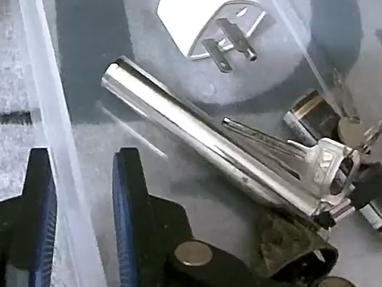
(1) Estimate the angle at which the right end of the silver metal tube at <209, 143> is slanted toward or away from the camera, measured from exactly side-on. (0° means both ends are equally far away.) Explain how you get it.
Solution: Ends: right <310, 217>; left <108, 67>
Axis, left to right (right, down, forward): x=0.80, y=0.60, z=-0.05
Result: 1 degree toward
